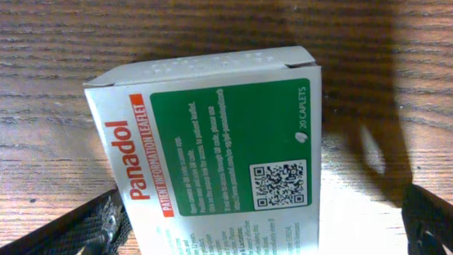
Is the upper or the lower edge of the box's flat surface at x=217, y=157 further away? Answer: The lower edge.
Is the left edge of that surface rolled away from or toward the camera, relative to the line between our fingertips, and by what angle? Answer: Toward the camera by 1°.
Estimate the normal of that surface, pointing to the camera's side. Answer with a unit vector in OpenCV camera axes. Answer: [-0.08, 0.44, -0.89]
